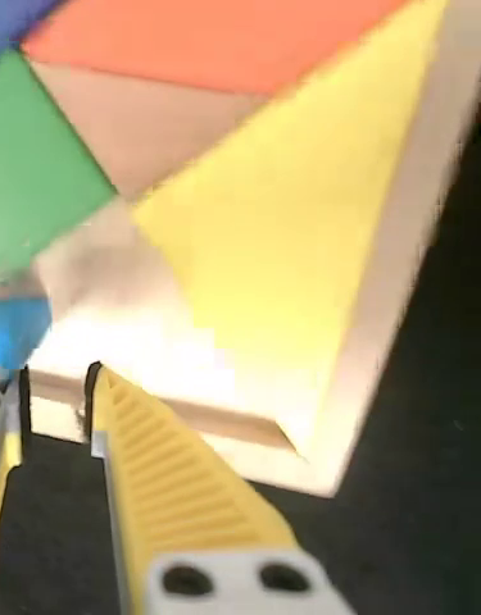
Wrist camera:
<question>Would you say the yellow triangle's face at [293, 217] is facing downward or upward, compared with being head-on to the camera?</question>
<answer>down</answer>
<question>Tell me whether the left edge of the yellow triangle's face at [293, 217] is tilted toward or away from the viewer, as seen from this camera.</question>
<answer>toward</answer>
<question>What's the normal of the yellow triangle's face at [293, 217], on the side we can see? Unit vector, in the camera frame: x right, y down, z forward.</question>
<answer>x=0.12, y=0.37, z=-0.92</answer>
